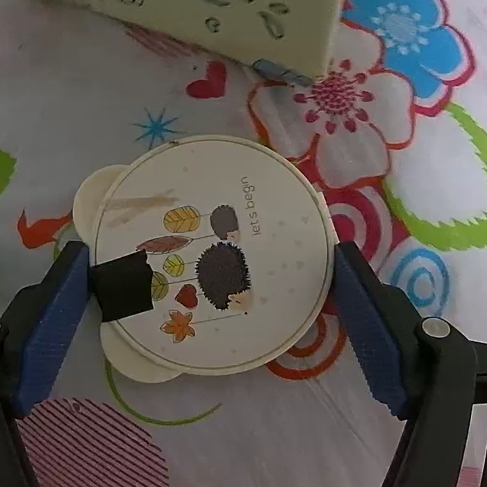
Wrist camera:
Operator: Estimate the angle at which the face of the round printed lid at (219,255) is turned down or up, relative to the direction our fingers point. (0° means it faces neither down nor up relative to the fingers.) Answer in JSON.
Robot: {"direction": "up", "degrees": 35}
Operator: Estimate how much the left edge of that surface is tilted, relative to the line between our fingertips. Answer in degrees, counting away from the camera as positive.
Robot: 1
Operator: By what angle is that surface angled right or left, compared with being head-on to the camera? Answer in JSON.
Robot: {"direction": "none", "degrees": 0}
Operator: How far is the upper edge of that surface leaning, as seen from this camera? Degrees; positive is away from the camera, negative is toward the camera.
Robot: 5
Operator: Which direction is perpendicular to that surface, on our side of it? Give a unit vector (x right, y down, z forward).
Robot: [0.06, -0.11, -0.99]
